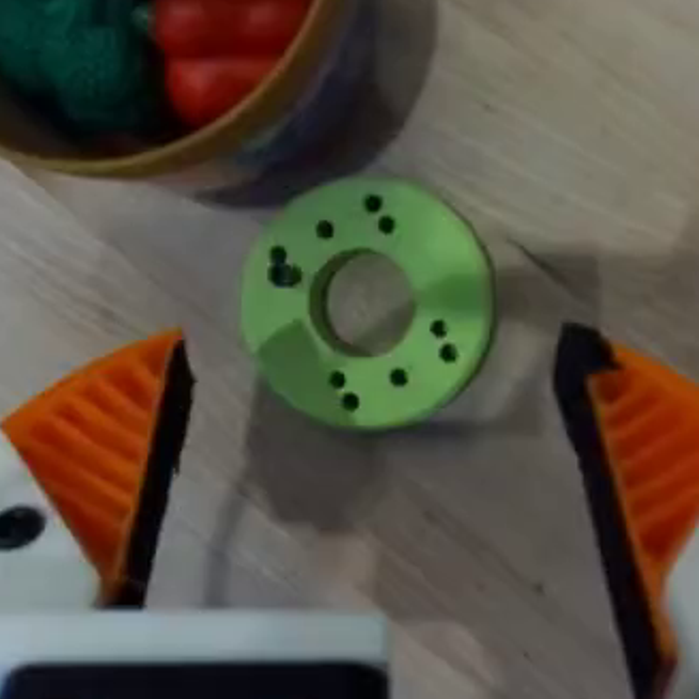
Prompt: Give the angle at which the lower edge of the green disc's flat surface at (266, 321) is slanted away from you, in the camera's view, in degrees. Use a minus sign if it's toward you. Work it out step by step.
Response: Normal (right, down, forward): [-0.21, 0.04, -0.98]
Result: 0

